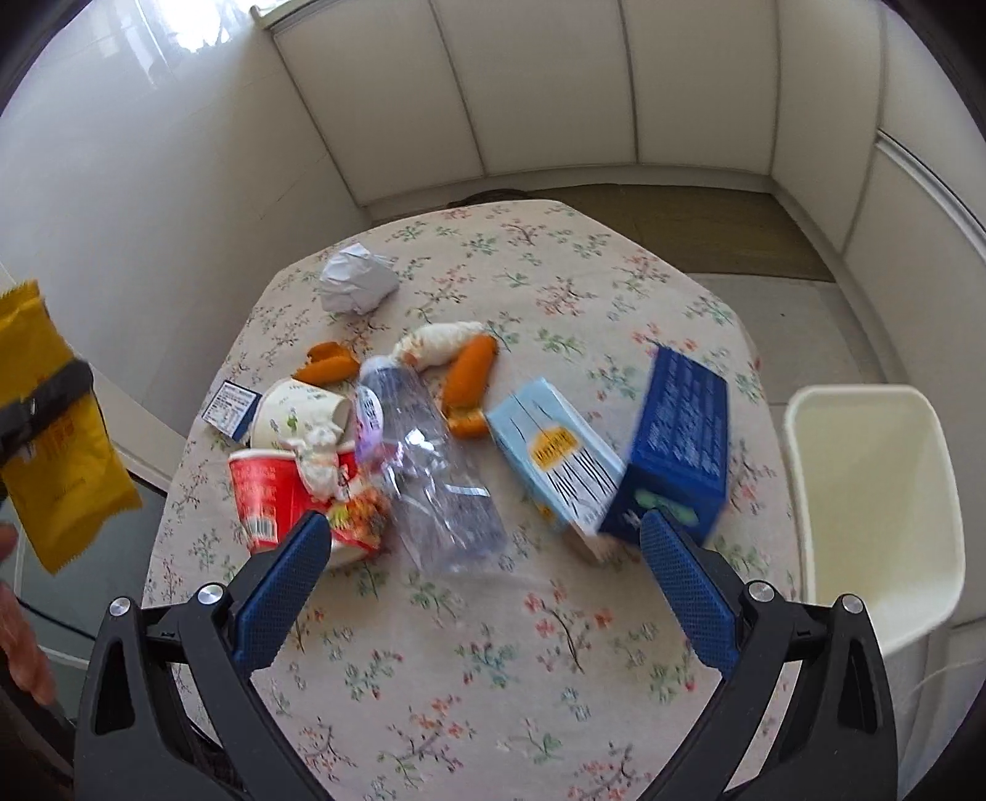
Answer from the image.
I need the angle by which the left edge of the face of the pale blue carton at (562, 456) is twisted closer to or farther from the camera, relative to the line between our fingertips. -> 18° farther from the camera
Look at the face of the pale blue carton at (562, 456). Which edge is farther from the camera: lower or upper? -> the upper edge
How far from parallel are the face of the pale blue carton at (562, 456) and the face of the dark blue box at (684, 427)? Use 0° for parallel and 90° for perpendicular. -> 26°
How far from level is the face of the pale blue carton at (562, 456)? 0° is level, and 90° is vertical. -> 4°
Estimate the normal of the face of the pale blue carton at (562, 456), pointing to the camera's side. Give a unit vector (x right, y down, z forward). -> x=-0.28, y=-0.47, z=-0.83
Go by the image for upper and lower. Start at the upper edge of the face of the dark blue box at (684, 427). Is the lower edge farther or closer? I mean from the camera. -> closer
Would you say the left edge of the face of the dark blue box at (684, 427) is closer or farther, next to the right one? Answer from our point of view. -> closer
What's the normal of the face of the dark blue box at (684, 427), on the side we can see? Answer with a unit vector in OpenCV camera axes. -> x=0.08, y=-0.71, z=-0.70
